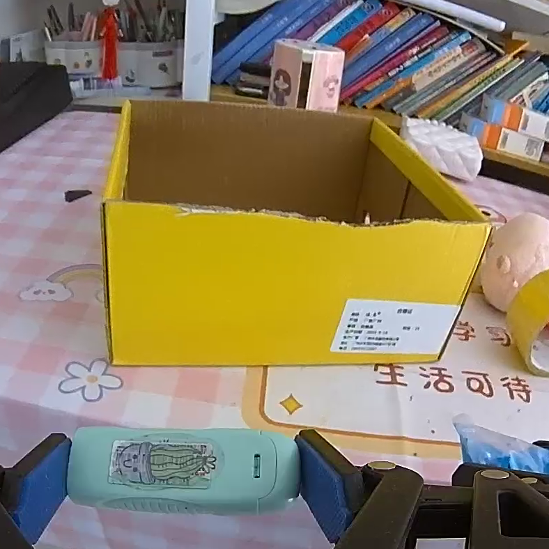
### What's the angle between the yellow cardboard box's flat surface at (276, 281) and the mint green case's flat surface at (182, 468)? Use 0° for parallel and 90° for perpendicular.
74°

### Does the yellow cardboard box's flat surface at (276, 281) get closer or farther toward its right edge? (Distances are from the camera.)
farther

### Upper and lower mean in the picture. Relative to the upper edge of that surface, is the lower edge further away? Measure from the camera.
yes

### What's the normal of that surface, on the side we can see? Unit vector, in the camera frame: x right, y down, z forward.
[0.20, 0.56, -0.80]

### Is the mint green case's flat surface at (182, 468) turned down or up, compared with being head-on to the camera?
up

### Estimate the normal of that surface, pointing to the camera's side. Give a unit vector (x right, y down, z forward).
[0.08, -0.63, -0.77]

